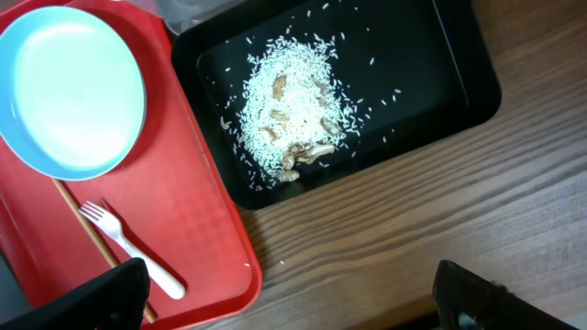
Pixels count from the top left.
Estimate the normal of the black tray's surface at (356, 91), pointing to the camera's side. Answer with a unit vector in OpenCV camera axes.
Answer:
(-0.09, 0.14, -0.99)
